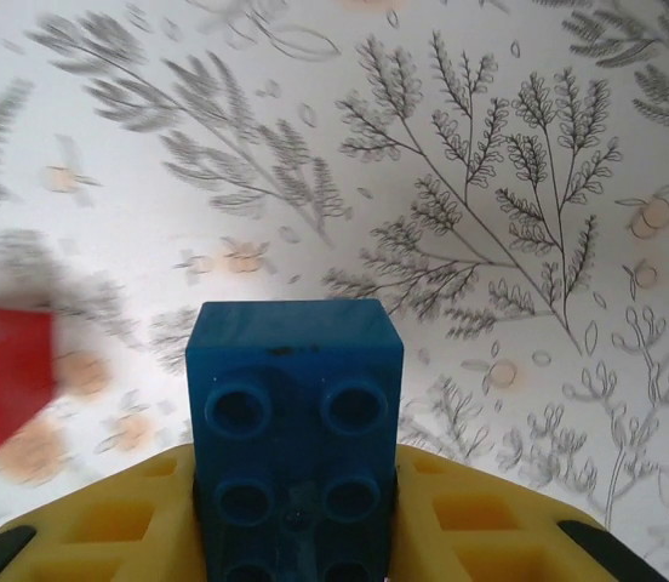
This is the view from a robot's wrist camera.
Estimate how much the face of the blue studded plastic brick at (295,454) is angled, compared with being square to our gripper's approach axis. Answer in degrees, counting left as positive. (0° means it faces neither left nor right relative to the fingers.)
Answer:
-1
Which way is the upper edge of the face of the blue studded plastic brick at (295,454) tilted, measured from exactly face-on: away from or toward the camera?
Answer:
Toward the camera
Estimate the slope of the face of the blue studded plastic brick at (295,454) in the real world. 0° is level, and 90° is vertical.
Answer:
2°
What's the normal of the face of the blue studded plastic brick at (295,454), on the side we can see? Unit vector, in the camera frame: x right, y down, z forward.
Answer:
x=0.11, y=0.23, z=-0.97
